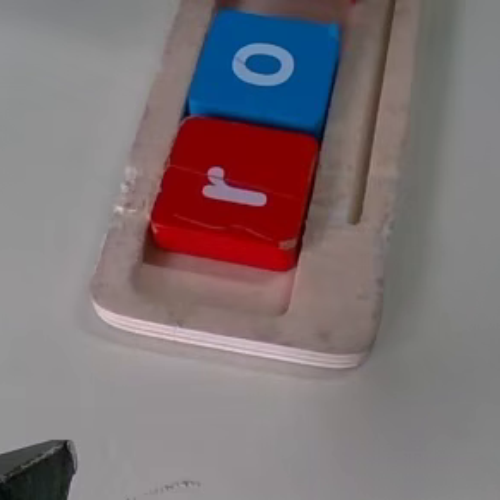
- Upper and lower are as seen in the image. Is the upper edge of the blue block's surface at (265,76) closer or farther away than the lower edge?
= farther away
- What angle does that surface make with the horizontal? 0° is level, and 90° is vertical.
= 1°
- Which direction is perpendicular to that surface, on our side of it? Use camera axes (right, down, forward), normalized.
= x=0.02, y=-0.57, z=-0.82
